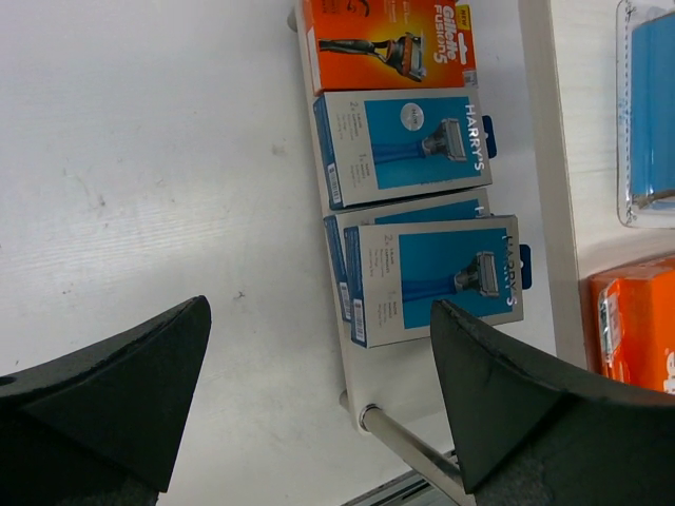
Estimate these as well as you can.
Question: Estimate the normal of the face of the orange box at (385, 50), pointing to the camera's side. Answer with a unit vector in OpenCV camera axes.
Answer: (0.38, 0.00, -0.92)

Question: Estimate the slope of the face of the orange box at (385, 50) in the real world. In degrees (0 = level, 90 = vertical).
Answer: 1 deg.

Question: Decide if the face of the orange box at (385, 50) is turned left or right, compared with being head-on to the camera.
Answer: Right.

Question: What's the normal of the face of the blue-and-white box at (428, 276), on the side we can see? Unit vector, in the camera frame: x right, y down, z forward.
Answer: (0.37, -0.01, -0.93)

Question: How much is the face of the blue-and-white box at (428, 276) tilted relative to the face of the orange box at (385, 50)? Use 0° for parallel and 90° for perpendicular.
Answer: 1 deg.

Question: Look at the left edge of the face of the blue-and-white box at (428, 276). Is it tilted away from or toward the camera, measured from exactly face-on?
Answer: Toward the camera.

